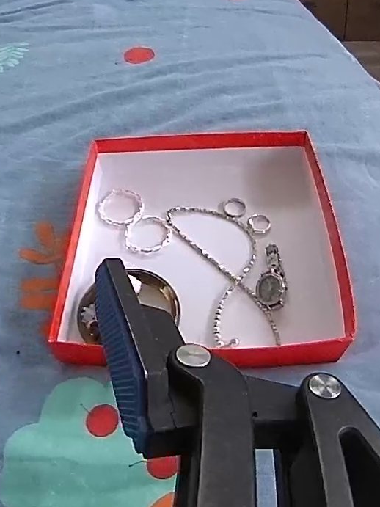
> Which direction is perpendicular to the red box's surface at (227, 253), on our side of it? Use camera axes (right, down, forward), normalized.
x=-0.01, y=-0.58, z=-0.81
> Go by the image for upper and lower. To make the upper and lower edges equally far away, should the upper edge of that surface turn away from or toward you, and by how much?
Turn it toward me by 36°.
